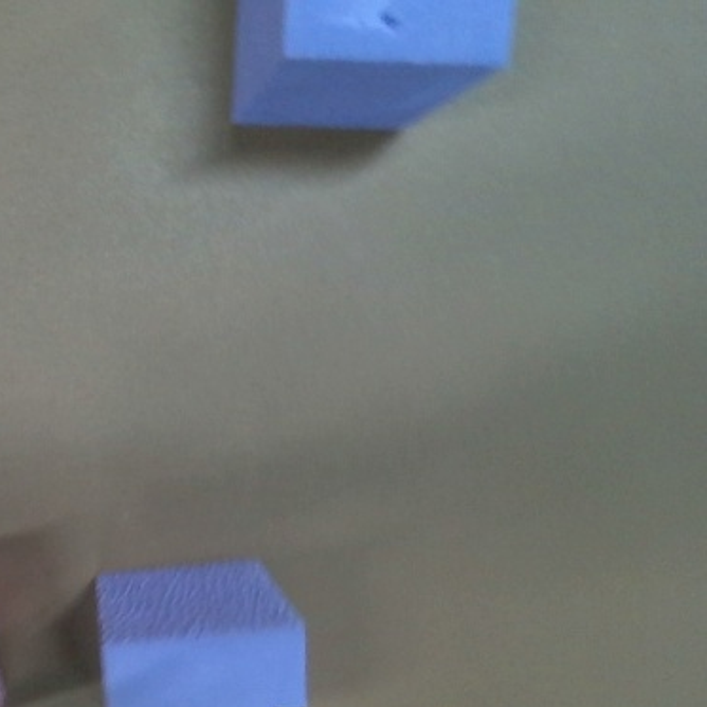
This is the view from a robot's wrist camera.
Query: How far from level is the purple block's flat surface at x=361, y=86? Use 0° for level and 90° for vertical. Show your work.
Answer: Normal (right, down, forward): [-0.03, 1.00, -0.02]
Up: [0.34, 0.05, -0.94]
Result: 87°
